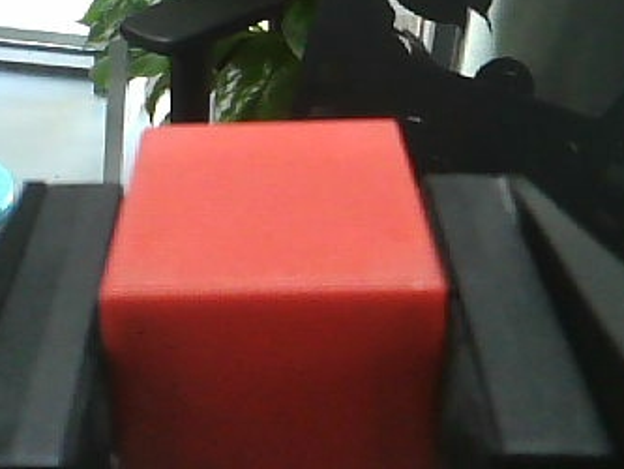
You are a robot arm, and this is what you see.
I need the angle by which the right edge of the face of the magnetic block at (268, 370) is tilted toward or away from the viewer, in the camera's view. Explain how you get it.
Normal (right, down, forward): [0.04, 0.56, -0.83]
Result: 0°
